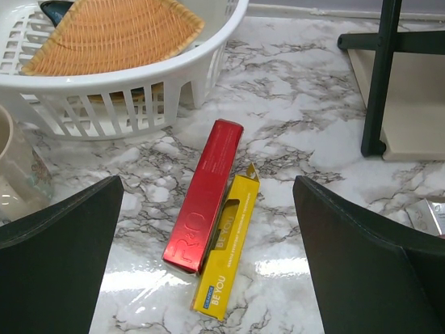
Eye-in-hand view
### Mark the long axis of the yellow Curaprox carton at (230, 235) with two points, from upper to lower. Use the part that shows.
(251, 164) and (206, 314)

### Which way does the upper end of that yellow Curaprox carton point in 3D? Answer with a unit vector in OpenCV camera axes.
[0.30, -0.86, 0.41]

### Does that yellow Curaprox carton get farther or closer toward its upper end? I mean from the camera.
Farther

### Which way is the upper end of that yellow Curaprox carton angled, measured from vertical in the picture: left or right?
Right

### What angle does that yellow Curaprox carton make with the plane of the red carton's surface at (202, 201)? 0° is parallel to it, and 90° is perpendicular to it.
1 degree

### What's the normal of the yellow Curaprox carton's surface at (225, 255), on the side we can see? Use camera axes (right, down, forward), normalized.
[0.10, -0.39, -0.91]

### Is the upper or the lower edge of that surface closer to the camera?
The lower edge

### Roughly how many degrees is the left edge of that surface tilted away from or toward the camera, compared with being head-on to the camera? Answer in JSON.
{"direction": "toward", "degrees": 7}

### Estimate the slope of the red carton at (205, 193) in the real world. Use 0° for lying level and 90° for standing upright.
1 degree

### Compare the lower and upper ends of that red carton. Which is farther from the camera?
The upper end

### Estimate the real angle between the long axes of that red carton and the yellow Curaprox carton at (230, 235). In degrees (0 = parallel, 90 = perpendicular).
2 degrees

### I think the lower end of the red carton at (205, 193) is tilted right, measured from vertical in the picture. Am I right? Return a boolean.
False

